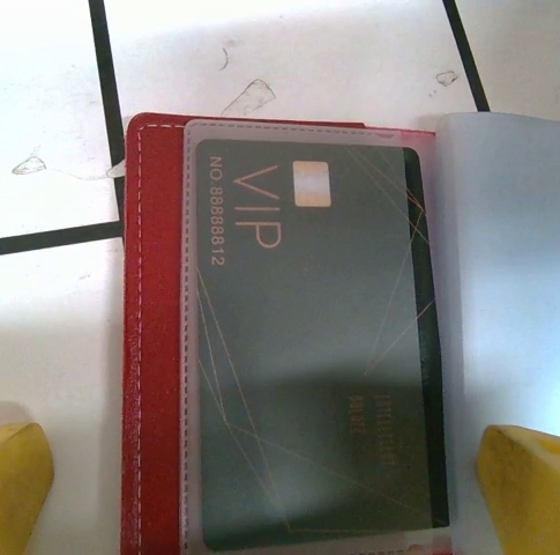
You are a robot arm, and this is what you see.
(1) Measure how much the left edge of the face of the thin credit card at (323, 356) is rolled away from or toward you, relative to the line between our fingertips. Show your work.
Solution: Normal (right, down, forward): [0.18, -0.22, -0.96]
Line between the fingertips: [1.00, 0.00, 0.05]
Result: 8 deg toward me.
